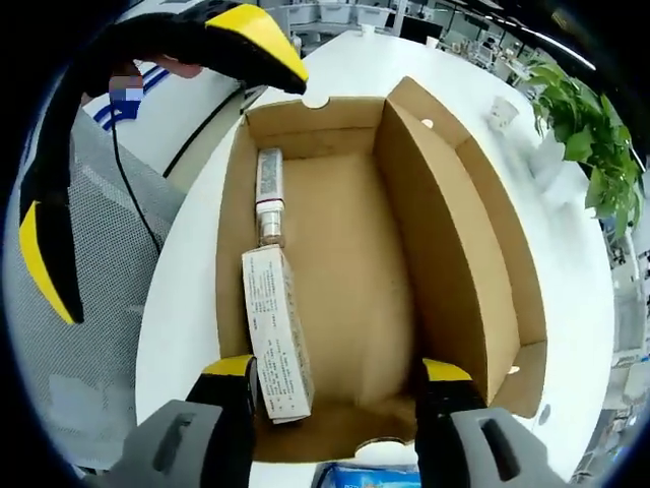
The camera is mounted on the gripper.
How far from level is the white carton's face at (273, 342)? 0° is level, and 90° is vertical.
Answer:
2°
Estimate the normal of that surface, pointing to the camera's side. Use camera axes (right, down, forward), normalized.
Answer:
[0.03, -0.41, -0.91]
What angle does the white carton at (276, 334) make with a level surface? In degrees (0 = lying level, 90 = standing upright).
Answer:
1°
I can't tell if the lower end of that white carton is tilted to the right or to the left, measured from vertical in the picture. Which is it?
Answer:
right
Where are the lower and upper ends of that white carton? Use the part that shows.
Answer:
(297, 420) and (264, 246)
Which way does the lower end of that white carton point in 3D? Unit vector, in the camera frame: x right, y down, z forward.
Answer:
[0.19, 0.90, -0.39]
